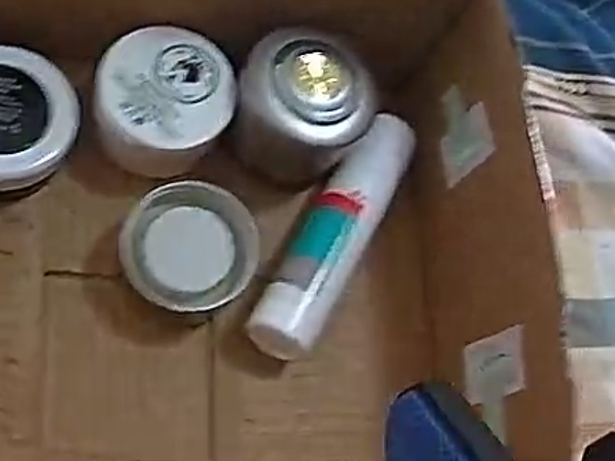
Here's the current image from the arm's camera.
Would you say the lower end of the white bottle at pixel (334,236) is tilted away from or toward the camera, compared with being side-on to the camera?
toward
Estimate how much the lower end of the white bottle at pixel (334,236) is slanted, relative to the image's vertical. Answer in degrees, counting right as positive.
-28
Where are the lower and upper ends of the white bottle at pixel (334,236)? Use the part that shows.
(267,355) and (395,116)
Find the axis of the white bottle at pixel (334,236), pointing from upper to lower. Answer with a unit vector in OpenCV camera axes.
(-0.44, 0.78, -0.44)
